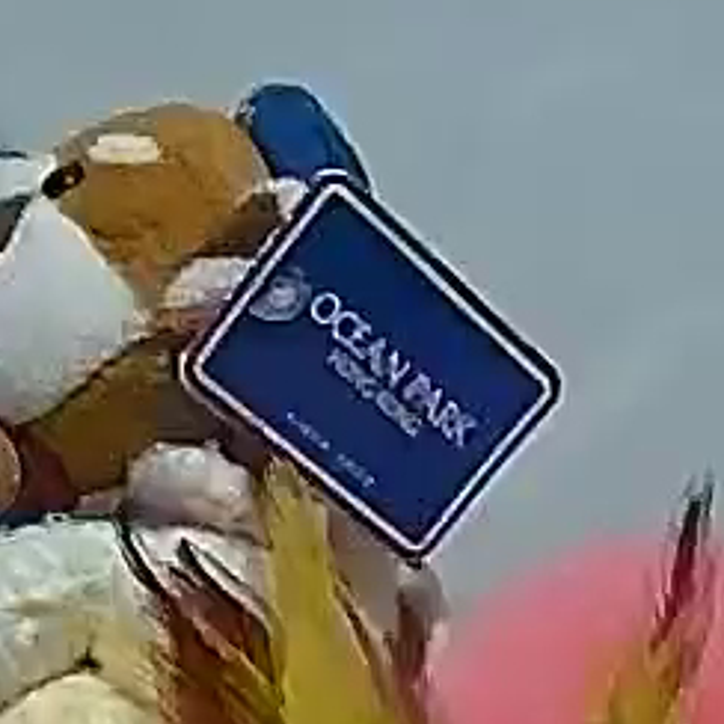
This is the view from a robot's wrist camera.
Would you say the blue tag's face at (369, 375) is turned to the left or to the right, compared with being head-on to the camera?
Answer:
To the right.
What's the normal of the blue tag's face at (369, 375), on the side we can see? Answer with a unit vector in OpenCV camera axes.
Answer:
x=0.51, y=0.29, z=-0.81
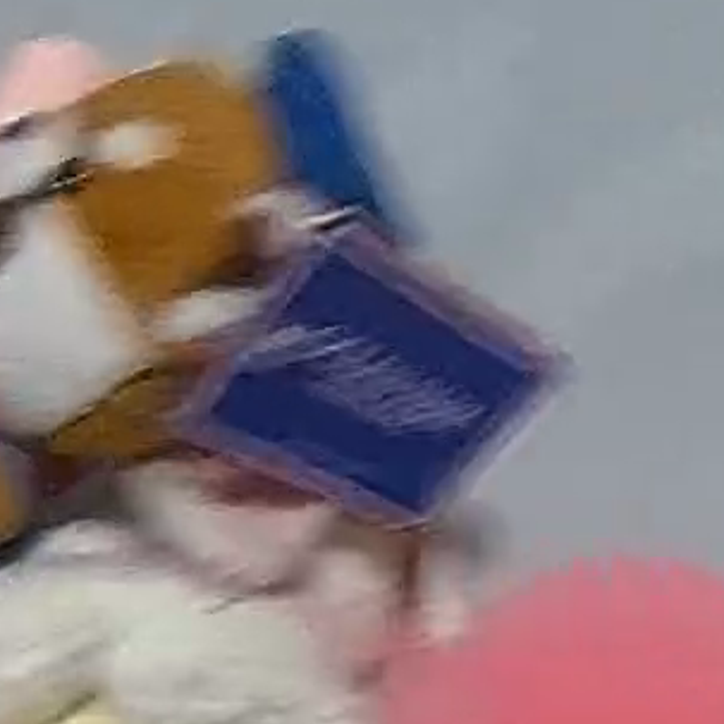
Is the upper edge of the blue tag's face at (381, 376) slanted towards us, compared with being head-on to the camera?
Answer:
Yes.
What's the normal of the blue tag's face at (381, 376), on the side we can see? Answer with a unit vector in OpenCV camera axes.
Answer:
x=0.44, y=0.49, z=-0.75
